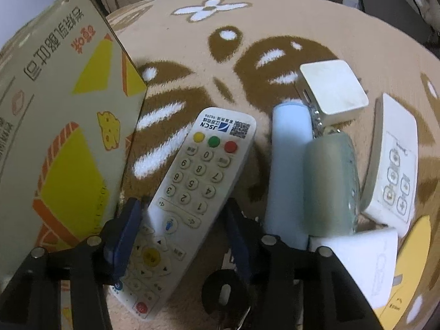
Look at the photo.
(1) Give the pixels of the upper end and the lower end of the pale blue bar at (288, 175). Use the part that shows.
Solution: (287, 101) and (278, 248)
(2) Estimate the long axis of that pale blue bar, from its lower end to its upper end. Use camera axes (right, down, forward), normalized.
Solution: [0.17, -0.92, 0.35]
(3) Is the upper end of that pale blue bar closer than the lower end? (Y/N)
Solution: N
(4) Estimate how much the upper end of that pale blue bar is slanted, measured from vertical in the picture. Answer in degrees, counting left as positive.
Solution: -3
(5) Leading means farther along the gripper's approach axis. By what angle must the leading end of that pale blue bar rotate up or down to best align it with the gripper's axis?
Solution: Turn it 53° down
